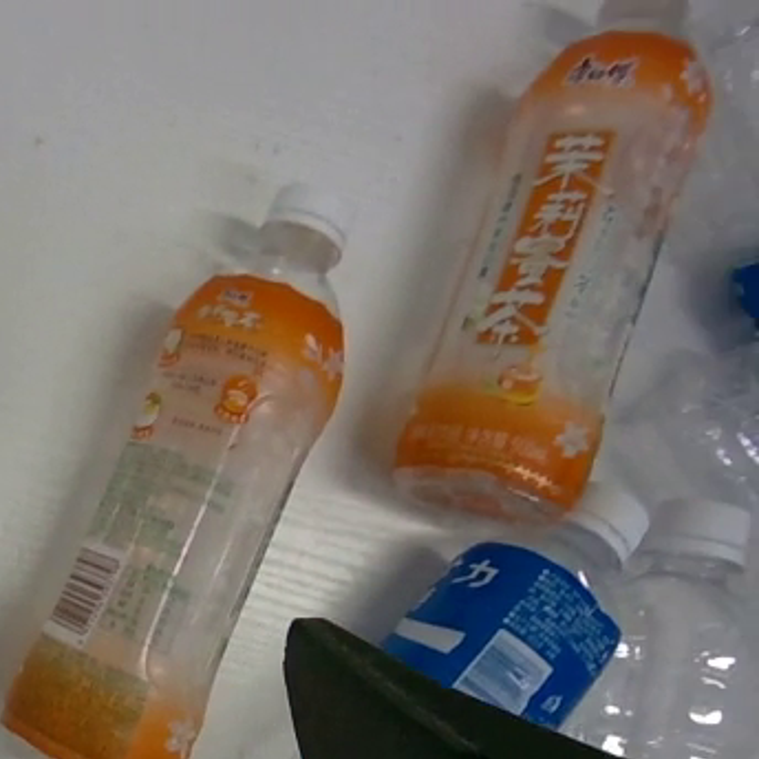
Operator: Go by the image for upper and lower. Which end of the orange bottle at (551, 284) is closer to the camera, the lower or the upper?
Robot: Lower
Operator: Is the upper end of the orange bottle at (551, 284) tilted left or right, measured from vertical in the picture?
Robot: Right
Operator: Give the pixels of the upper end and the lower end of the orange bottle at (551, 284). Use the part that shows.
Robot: (651, 0) and (471, 514)
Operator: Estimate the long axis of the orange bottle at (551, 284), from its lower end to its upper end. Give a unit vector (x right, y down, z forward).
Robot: (0.29, -0.87, 0.39)
